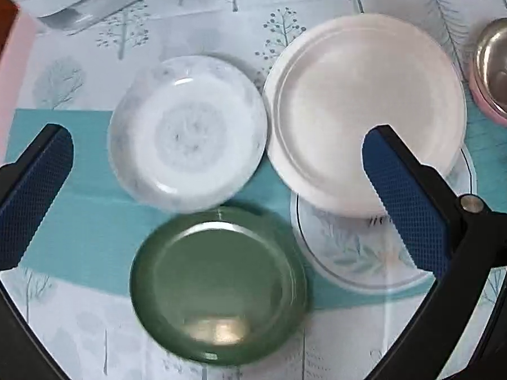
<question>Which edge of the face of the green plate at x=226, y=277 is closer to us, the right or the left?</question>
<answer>The right edge</answer>
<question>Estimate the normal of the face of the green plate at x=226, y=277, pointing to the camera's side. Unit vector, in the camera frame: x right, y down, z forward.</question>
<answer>[-0.14, -0.11, -0.98]</answer>
